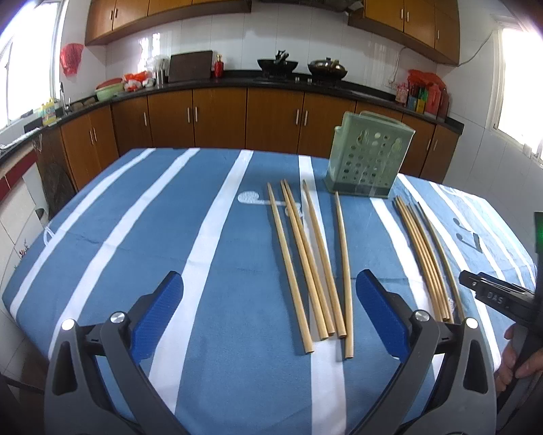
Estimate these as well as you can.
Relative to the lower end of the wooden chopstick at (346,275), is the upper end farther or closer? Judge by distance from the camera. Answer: farther
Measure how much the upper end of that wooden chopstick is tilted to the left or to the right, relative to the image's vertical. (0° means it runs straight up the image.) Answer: 5° left
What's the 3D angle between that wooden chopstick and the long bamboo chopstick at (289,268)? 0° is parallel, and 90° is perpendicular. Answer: 18°
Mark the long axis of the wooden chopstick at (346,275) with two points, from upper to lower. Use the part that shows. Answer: (335,191) and (349,358)
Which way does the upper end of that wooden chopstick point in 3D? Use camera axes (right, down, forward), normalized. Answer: x=0.17, y=-0.61, z=0.78
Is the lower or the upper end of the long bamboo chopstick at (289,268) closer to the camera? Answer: lower
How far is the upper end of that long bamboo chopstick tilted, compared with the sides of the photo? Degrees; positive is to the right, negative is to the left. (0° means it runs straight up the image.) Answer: -14
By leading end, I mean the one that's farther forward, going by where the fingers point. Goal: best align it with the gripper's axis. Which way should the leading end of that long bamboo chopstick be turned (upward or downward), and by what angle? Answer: turn it 24° down
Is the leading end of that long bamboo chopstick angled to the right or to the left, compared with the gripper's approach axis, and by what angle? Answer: 8° left
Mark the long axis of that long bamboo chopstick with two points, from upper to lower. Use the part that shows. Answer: (268,183) and (310,352)
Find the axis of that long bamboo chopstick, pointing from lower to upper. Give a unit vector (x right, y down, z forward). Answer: x=-0.14, y=-0.63, z=0.76
